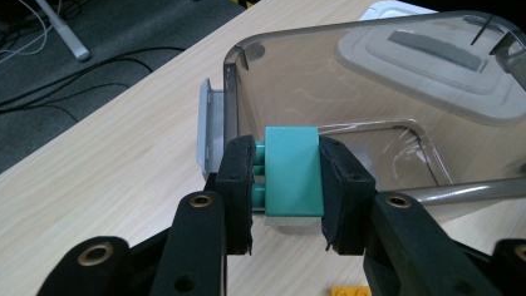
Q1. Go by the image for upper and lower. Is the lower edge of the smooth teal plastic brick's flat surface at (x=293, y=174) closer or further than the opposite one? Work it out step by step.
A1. Normal (right, down, forward): x=-0.01, y=-0.46, z=-0.89
Result: closer

